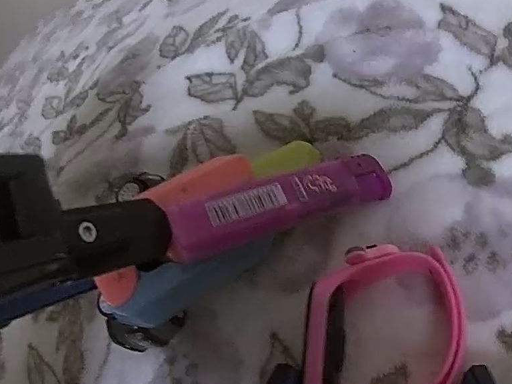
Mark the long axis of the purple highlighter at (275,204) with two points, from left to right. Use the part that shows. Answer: (166,244) and (386,169)
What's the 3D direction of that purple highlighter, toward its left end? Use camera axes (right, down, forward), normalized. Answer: [-0.87, 0.27, -0.40]
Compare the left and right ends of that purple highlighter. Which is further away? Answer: Right
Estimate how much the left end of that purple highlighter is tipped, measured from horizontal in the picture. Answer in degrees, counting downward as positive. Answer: 19
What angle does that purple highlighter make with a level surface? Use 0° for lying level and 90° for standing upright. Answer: 32 degrees
